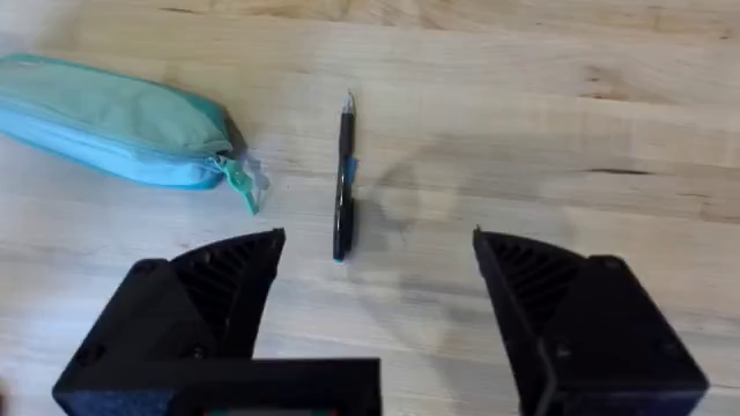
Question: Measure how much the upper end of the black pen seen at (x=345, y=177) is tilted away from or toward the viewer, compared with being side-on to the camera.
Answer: 2 degrees toward

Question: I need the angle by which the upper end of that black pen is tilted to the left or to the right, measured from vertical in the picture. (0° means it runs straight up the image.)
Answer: 2 degrees right

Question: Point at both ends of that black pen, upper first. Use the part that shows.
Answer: (x=348, y=91) and (x=341, y=261)

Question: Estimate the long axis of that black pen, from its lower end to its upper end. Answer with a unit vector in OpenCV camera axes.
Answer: [0.04, -0.99, -0.10]

